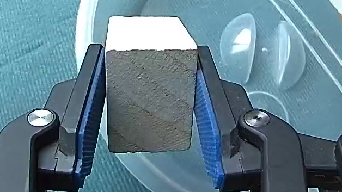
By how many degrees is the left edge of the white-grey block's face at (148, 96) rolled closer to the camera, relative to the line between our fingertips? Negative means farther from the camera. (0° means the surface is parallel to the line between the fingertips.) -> 0
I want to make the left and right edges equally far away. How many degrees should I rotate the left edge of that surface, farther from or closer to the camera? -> Turn it 2 degrees farther from the camera
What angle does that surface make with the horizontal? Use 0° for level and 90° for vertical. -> 46 degrees
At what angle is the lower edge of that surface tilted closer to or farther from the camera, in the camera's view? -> 27 degrees farther
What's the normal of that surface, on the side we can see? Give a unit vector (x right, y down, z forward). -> x=0.09, y=0.45, z=-0.89
